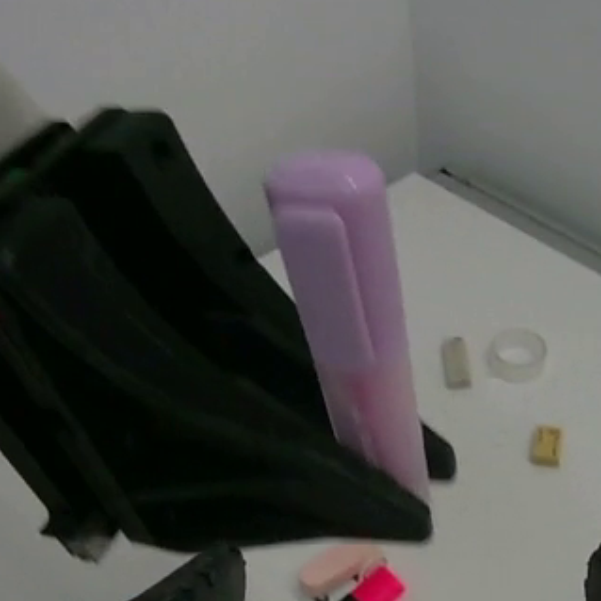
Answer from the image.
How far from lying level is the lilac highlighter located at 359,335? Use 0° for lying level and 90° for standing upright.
83°
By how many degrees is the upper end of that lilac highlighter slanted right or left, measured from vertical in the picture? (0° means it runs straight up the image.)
left by 14°
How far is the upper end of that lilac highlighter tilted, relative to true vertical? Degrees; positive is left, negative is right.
4
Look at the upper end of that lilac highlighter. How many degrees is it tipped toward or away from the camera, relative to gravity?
away by 5°
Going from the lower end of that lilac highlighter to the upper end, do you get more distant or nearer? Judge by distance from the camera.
nearer
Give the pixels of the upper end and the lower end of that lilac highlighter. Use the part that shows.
313,151 and 402,506
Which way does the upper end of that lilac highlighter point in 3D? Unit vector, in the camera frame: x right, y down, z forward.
(-0.24, -0.80, -0.55)
